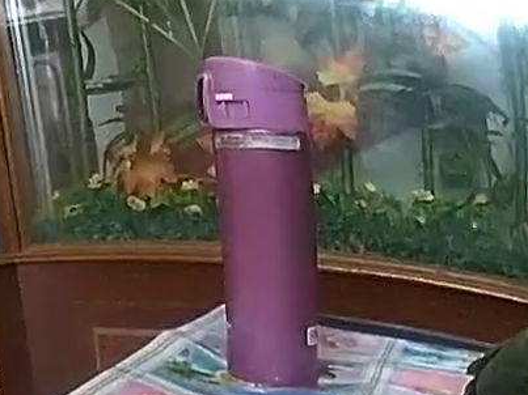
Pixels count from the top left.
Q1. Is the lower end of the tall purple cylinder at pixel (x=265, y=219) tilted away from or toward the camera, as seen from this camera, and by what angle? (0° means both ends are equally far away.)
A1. Away from the camera by 5°.

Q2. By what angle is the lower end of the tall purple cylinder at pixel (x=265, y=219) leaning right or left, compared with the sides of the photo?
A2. Right by 5°.

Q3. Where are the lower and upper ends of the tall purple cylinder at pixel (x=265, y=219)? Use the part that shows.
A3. (x=274, y=385) and (x=245, y=58)

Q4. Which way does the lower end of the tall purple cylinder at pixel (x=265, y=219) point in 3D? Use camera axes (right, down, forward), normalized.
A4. [0.04, 1.00, 0.06]

